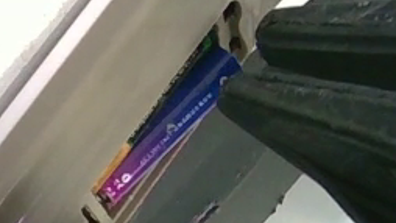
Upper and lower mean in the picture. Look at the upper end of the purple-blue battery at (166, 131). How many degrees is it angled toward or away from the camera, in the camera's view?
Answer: away by 13°
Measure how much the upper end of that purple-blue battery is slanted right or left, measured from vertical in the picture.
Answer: right by 39°
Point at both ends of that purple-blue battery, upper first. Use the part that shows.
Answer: (229, 53) and (105, 205)
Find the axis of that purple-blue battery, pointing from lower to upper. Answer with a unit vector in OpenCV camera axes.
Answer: (0.60, -0.75, 0.26)
